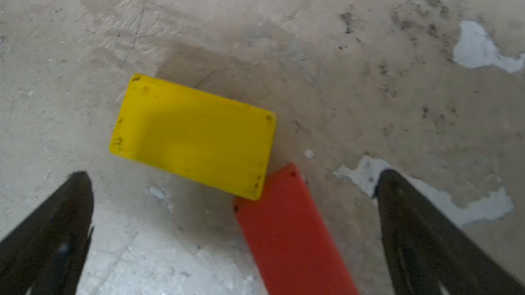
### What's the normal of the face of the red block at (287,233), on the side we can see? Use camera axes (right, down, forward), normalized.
(0.01, 0.10, -0.99)

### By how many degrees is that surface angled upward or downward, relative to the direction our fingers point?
Up by 43 degrees

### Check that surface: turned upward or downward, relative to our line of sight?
Down

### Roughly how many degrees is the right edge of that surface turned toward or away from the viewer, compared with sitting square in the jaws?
Toward by 5 degrees

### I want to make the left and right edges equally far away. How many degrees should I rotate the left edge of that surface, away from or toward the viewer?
Turn it away from the viewer by 4 degrees

